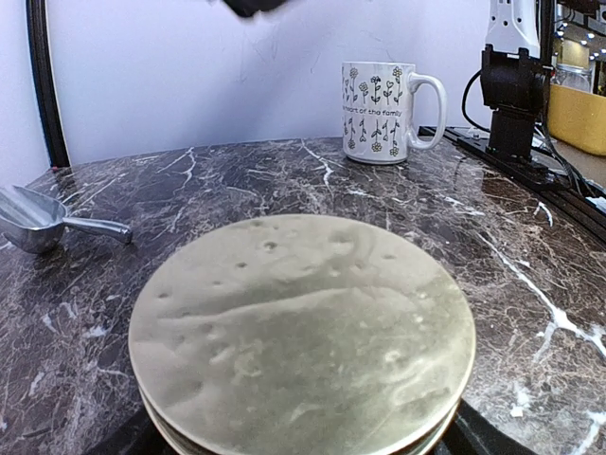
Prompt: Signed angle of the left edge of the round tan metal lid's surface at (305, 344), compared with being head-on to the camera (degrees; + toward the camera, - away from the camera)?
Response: 0

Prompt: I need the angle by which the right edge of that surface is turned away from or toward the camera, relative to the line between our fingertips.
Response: 0 deg

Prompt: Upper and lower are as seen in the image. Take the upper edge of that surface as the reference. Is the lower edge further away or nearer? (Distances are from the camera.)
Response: nearer

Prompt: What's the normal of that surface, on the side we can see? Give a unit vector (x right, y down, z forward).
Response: (-0.01, -0.81, -0.59)

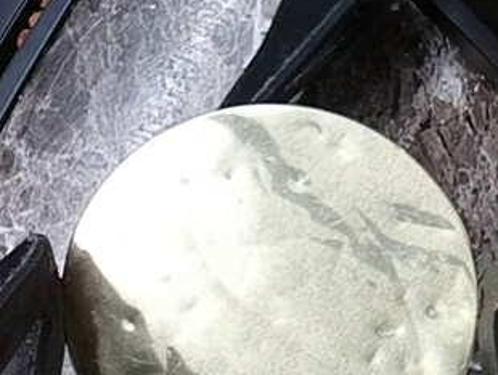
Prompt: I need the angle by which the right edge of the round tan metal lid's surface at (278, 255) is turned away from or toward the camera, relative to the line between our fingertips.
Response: 0 deg

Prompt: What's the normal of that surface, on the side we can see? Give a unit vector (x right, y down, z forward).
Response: (-0.04, -0.09, -0.99)

